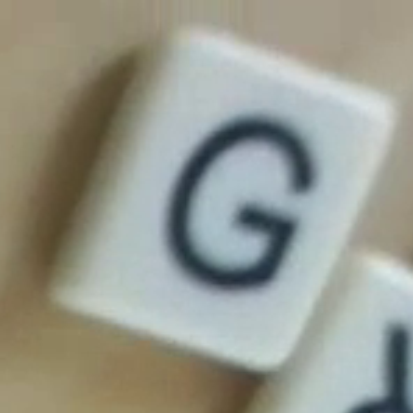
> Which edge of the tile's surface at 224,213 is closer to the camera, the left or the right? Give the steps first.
Normal (right, down, forward): [0.46, 0.05, -0.89]
Result: left
